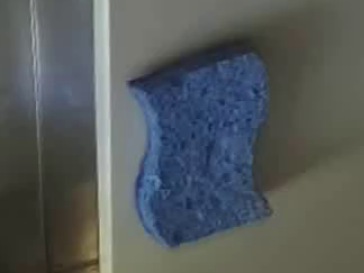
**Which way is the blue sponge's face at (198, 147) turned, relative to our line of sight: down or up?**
Down.

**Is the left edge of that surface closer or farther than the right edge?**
Closer.

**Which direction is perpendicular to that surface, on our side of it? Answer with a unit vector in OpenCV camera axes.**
(0.38, 0.36, -0.85)

